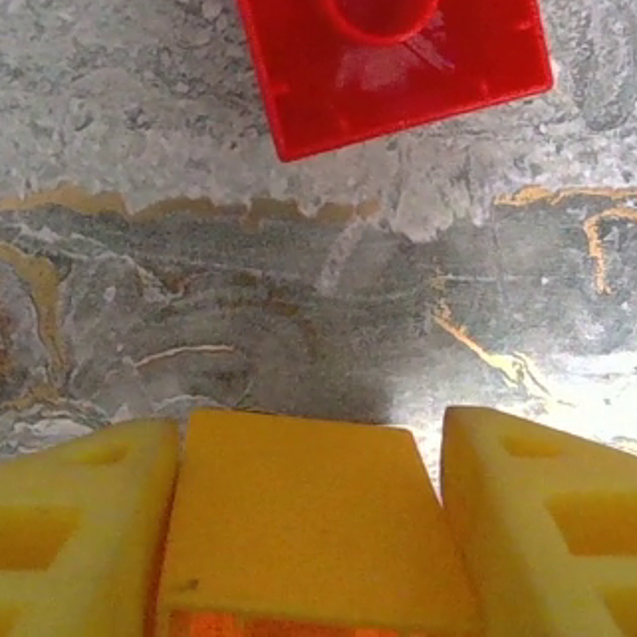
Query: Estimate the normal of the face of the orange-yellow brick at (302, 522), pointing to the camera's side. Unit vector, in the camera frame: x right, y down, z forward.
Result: (0.19, -0.89, -0.41)
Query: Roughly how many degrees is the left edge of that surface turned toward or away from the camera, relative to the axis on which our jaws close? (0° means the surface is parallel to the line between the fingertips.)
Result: 11° toward.
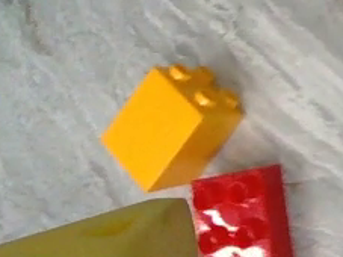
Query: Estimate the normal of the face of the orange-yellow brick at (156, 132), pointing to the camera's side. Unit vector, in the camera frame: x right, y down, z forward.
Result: (-0.58, 0.03, -0.81)
